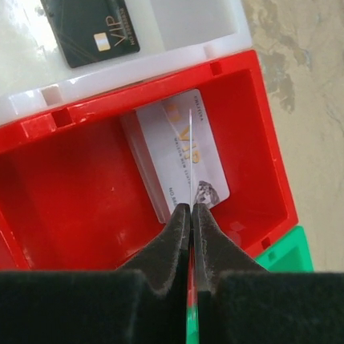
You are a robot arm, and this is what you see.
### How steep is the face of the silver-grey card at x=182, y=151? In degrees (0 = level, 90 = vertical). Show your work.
Normal (right, down, forward): x=0.48, y=0.04, z=-0.88
Up: x=0.52, y=0.03, z=-0.86
Result: 2 degrees.

